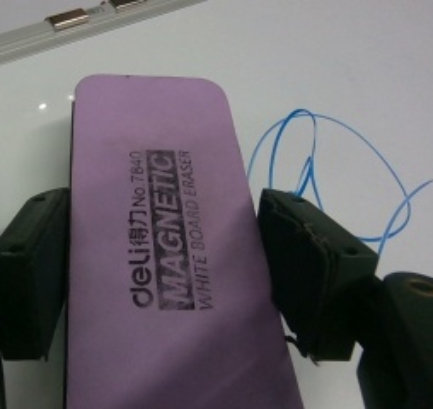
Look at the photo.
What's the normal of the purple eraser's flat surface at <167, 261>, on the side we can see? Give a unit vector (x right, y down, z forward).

x=0.28, y=-0.48, z=-0.83

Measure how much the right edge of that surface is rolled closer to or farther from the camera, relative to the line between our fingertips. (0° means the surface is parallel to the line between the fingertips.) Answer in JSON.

{"direction": "farther", "degrees": 5}

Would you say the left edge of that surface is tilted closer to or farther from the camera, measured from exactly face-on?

Closer

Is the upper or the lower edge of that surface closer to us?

The lower edge

